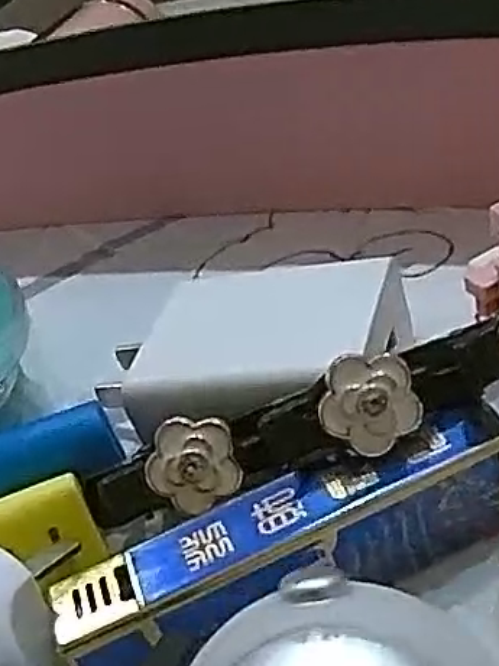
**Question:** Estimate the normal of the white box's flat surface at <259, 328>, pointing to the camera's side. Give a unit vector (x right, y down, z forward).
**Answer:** x=-0.30, y=-0.79, z=-0.54

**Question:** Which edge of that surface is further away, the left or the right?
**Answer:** left

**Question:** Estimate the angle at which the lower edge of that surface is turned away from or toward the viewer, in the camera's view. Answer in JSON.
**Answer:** {"direction": "toward", "degrees": 56}

